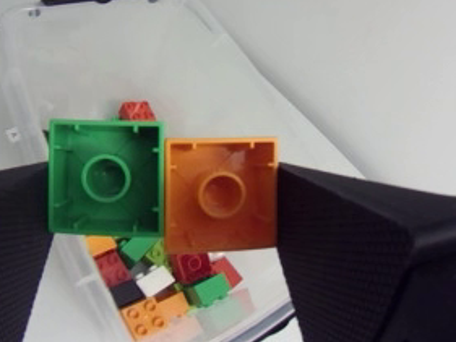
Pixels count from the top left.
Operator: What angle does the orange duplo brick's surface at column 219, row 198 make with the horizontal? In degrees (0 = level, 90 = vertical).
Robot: 36°.
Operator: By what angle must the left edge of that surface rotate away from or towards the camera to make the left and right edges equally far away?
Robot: Turn it away from the camera by 7°.
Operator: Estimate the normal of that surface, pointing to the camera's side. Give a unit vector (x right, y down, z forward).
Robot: [0.13, 0.05, -0.99]
